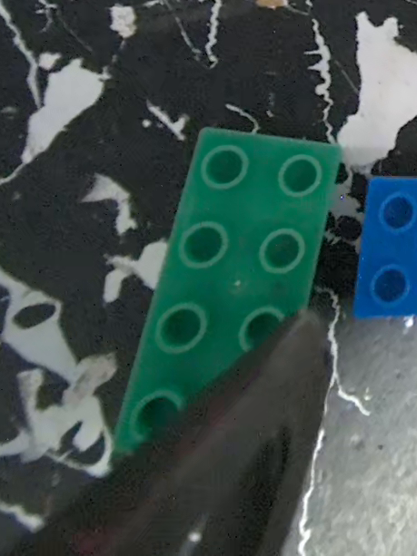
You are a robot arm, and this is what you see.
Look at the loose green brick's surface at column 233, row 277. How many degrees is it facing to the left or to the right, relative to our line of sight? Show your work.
Normal (right, down, forward): (-0.19, 0.11, -0.98)
Result: 9 degrees to the left
